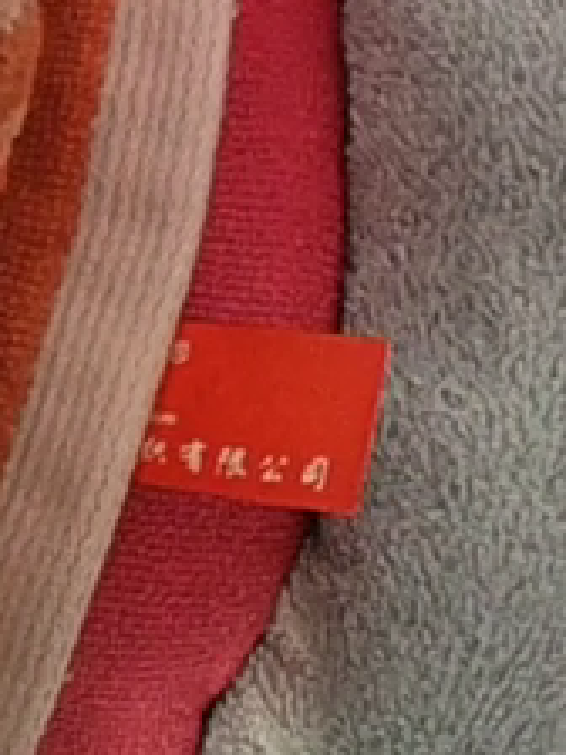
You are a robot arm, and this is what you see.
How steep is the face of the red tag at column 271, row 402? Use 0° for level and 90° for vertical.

18 deg.

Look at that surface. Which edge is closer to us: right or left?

Right.

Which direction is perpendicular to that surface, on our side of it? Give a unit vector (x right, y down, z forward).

[-0.16, -0.05, -0.99]

